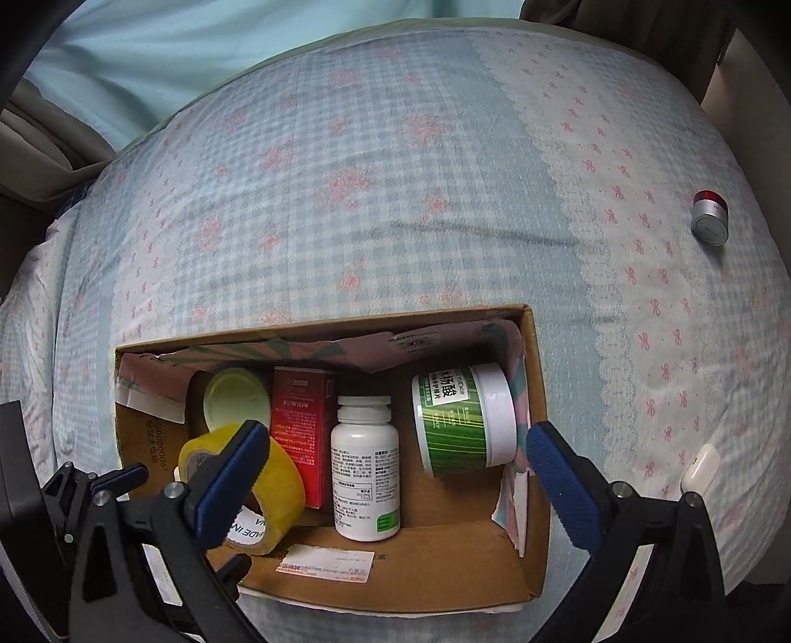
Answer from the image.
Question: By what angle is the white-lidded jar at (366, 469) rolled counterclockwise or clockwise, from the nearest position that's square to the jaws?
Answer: 1 deg counterclockwise.

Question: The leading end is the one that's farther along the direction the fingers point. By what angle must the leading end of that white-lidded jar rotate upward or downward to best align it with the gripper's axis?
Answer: Turn it 62 deg downward.

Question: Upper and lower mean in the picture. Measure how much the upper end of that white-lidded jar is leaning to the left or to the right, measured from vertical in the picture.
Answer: 1 deg to the left.

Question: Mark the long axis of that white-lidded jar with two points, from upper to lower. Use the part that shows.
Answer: (365, 396) and (369, 541)

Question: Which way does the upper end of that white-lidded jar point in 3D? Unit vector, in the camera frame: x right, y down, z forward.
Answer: x=-0.02, y=-0.96, z=0.28

